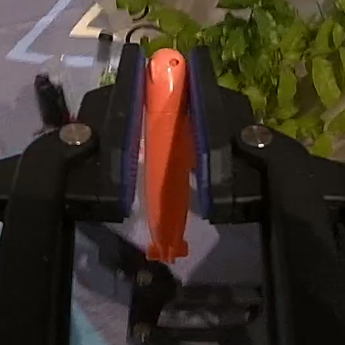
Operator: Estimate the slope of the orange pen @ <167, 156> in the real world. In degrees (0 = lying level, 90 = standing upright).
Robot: 31 degrees
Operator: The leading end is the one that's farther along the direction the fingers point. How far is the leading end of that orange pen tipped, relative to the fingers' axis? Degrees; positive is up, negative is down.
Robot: 53
